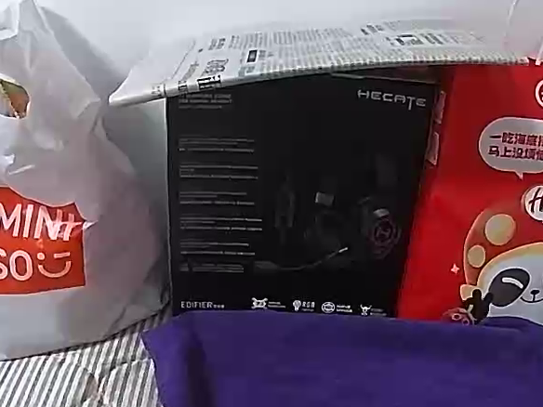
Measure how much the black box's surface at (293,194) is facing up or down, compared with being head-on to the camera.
19° down
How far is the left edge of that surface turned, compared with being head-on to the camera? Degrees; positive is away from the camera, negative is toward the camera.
-3
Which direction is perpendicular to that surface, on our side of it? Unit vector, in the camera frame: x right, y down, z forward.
x=0.02, y=0.35, z=-0.94
